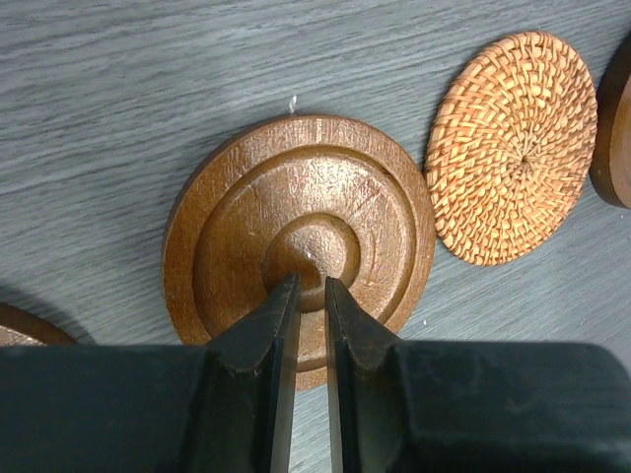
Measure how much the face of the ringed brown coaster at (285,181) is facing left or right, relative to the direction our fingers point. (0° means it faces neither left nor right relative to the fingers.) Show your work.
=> Normal (right, down, forward): x=0.38, y=0.32, z=-0.87
Fingers: x=0.00, y=-0.77, z=0.64
Result: Right by 25 degrees.
